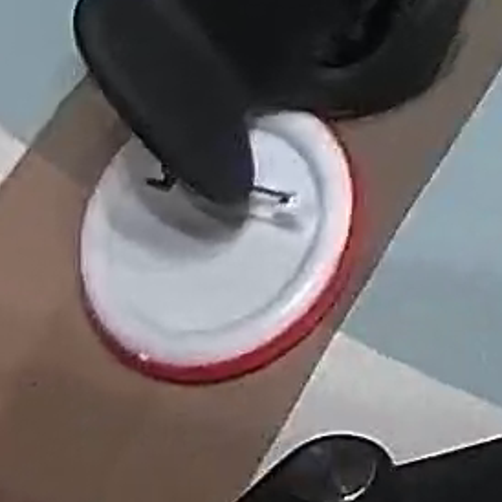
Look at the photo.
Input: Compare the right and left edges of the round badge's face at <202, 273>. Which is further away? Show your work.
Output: Normal (right, down, forward): [-0.40, -0.48, -0.78]
Result: the left edge
